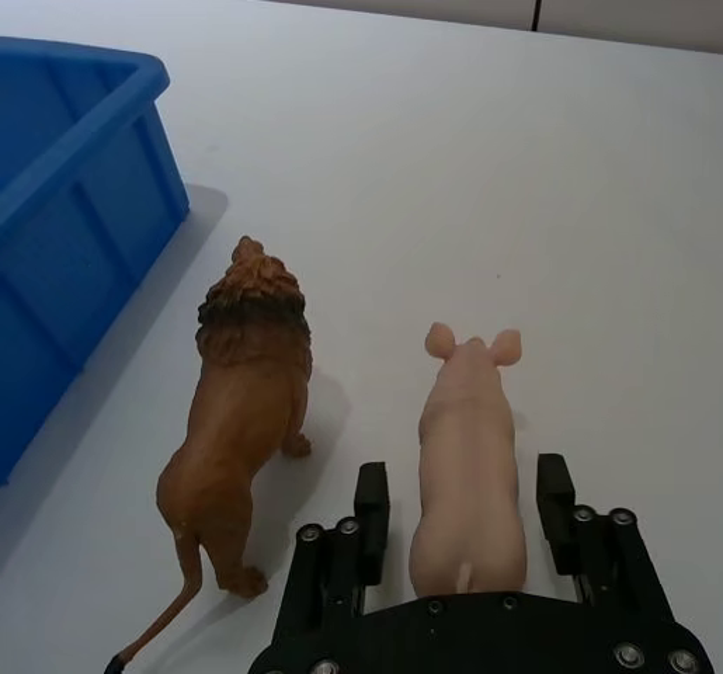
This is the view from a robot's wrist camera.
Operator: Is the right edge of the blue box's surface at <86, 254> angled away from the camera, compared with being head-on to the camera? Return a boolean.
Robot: True
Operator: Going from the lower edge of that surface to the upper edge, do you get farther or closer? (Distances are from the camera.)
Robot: Closer
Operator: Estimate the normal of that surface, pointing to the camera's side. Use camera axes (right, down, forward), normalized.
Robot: [0.98, 0.16, -0.13]
